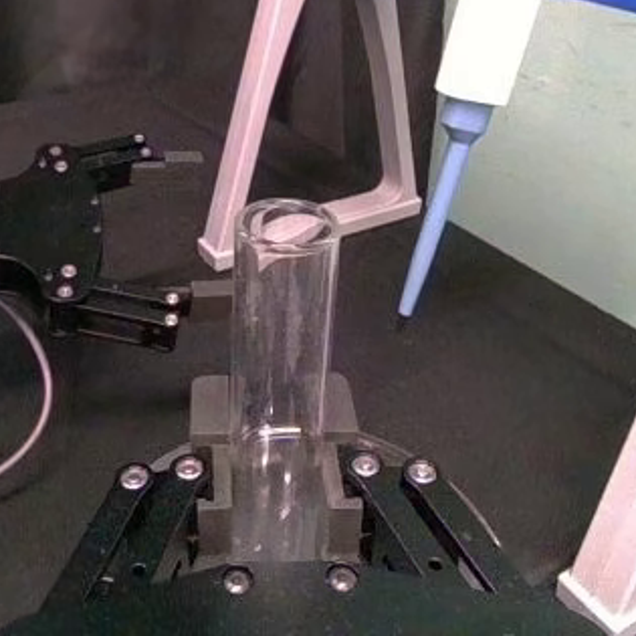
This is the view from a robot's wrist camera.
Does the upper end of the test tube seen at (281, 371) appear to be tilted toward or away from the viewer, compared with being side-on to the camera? toward the viewer
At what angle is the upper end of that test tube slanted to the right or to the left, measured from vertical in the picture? to the right by 2 deg
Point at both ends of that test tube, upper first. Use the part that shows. (287, 199) and (274, 563)
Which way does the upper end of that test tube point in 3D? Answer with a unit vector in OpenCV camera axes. x=0.05, y=-0.87, z=-0.49
